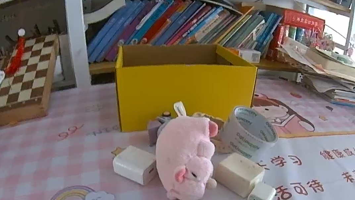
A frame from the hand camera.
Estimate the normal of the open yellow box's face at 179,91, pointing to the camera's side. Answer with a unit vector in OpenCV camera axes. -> x=0.18, y=0.40, z=-0.90
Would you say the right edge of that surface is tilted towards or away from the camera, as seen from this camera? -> away
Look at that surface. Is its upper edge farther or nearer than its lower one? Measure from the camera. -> nearer
